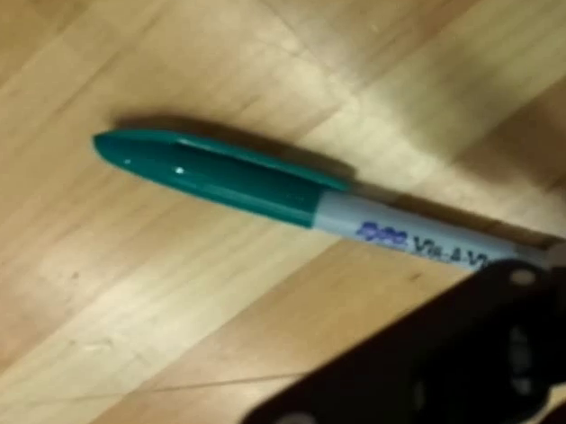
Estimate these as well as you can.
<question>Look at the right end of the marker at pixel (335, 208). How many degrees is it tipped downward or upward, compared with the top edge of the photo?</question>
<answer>Down by 17°.</answer>
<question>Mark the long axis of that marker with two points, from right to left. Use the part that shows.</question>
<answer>(543, 272) and (95, 135)</answer>
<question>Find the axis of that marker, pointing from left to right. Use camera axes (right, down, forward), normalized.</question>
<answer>x=0.95, y=0.31, z=-0.03</answer>
